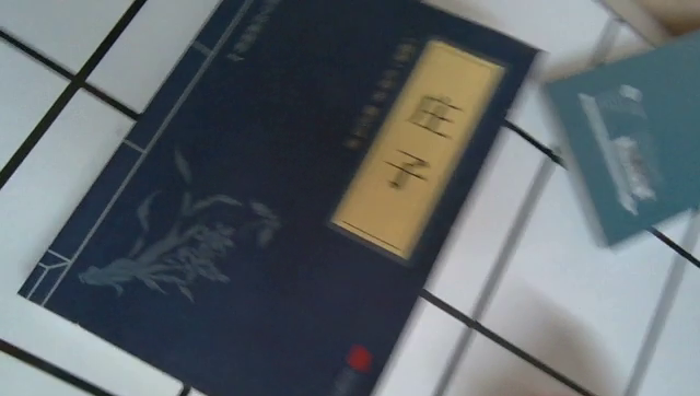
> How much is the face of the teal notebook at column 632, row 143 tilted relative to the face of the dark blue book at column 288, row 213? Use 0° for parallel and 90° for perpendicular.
13 degrees
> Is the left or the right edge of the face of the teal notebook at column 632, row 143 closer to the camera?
left
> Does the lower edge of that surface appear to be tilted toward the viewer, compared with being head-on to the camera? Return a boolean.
true
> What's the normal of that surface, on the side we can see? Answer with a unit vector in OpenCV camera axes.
x=0.24, y=-0.20, z=-0.95
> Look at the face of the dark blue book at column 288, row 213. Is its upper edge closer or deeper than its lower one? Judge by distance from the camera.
deeper
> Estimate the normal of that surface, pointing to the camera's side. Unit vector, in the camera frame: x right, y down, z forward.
x=0.05, y=-0.33, z=-0.94
